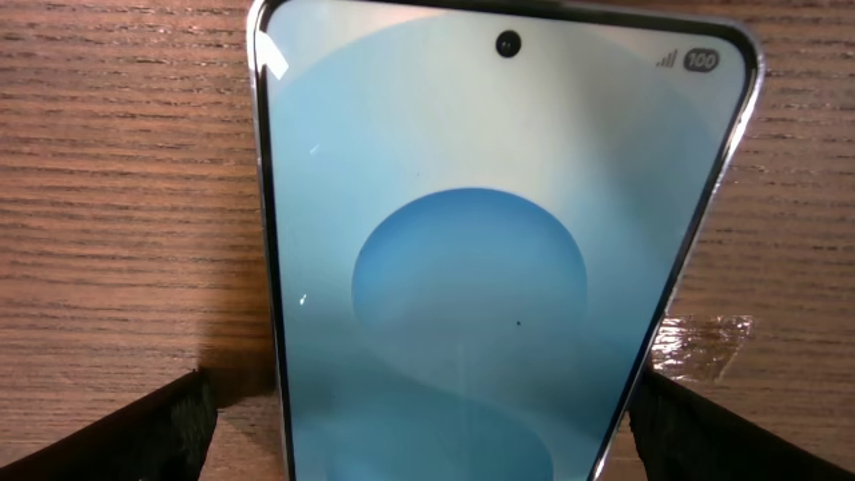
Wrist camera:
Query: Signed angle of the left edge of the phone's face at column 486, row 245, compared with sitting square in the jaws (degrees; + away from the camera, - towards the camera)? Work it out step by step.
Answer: Normal (right, down, forward): (-0.02, 0.45, -0.89)
Line between the fingertips: (1.00, 0.01, 0.00)
Result: 1
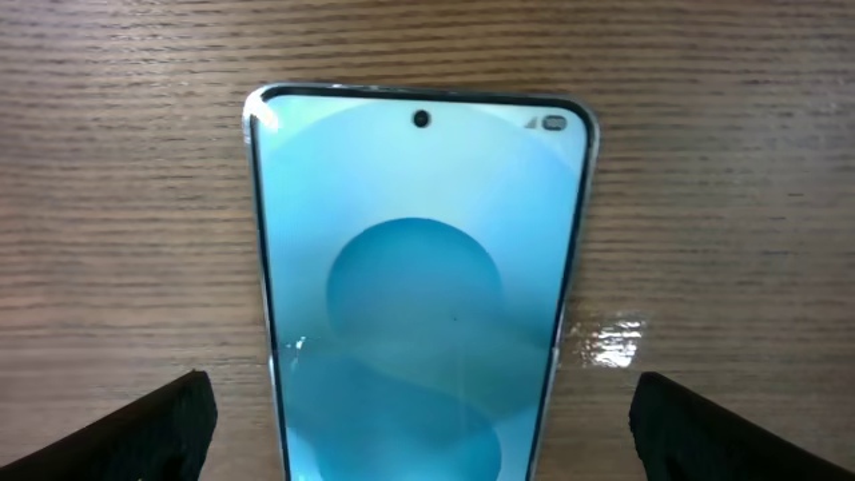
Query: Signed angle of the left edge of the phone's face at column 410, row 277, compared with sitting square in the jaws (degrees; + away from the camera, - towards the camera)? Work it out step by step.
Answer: Normal (right, down, forward): (-0.01, 0.35, -0.94)
Line between the fingertips: (1.00, 0.01, 0.00)
Result: 0
